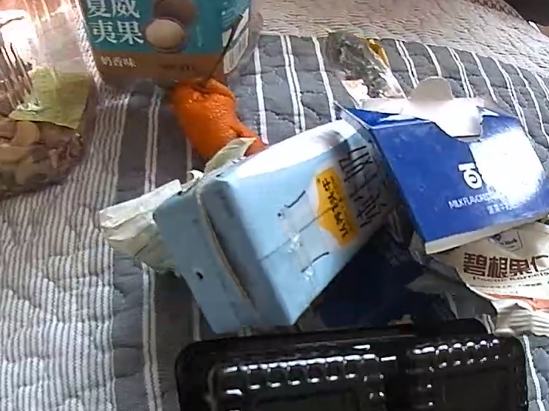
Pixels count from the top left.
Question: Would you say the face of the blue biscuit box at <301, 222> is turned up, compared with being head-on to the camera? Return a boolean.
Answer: true

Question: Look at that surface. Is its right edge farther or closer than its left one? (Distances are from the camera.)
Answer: farther

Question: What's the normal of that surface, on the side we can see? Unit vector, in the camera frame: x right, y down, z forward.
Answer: [0.70, -0.22, -0.68]

